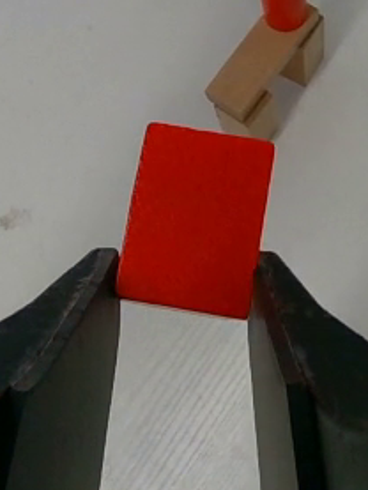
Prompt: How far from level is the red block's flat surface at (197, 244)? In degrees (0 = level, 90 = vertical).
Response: 12 degrees

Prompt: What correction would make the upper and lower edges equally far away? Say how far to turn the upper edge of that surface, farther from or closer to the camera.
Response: turn it closer to the camera by 4 degrees

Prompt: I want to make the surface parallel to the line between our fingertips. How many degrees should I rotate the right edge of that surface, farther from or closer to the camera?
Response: 0 degrees

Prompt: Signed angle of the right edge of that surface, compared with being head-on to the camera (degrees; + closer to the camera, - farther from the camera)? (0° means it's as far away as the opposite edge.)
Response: 1

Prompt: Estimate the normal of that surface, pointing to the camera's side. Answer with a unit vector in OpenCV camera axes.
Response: (-0.03, -0.07, -1.00)

